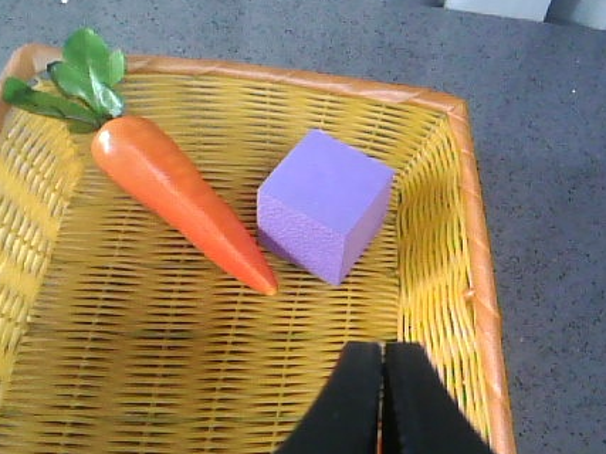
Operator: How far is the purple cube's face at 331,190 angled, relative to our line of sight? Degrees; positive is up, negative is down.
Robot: 36
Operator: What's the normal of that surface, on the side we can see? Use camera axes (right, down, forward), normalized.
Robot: [0.07, -0.55, -0.83]
